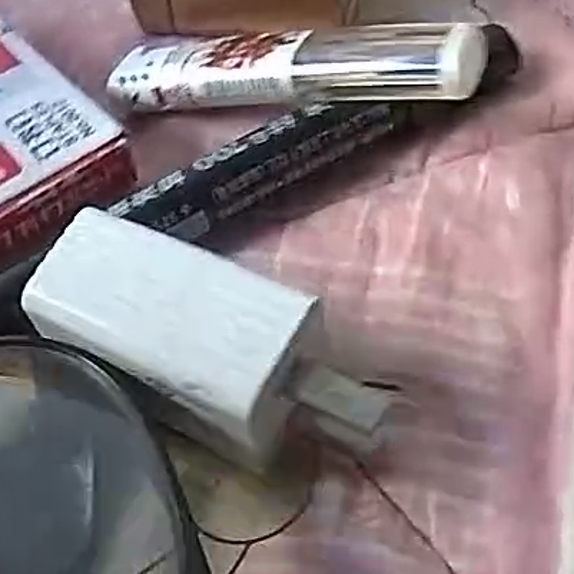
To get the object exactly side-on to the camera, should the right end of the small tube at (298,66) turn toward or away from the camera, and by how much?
Turn it away from the camera by 23 degrees
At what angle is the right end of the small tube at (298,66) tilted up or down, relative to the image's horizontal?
Up by 4 degrees
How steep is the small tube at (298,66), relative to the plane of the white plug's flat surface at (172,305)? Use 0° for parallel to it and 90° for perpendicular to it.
13 degrees
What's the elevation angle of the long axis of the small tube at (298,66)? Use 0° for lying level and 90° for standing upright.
13 degrees
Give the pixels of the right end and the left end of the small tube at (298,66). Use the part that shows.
(489,60) and (107,85)
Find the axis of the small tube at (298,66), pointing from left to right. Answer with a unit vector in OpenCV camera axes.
[0.92, 0.03, -0.40]
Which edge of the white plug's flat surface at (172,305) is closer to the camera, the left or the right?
Right
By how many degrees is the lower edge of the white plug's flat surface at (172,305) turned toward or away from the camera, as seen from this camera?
Toward by 30 degrees
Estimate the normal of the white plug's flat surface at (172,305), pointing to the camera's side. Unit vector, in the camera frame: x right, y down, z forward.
[-0.11, -0.51, -0.85]
